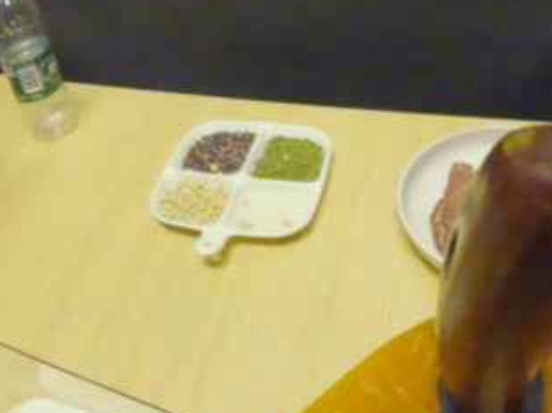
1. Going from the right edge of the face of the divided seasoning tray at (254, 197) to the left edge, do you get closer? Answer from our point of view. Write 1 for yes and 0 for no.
0
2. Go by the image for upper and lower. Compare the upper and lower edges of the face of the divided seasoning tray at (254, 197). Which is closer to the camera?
Lower.
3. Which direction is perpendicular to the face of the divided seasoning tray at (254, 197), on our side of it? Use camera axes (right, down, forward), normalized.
[-0.14, -0.67, -0.73]
